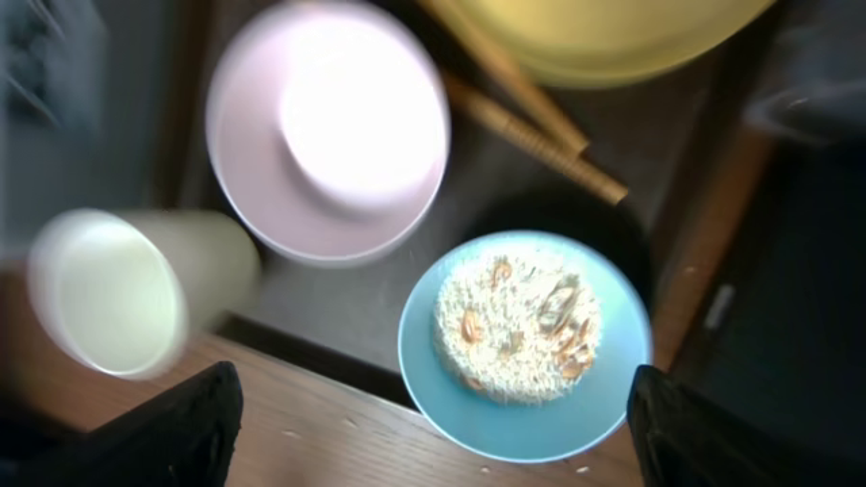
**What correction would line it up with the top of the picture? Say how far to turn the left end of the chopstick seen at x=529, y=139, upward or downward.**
turn it down by 32°

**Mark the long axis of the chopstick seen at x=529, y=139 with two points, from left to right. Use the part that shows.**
x=437, y=81 and x=622, y=199

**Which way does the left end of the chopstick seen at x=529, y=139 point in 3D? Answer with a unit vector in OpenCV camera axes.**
x=-0.83, y=-0.55, z=0.04

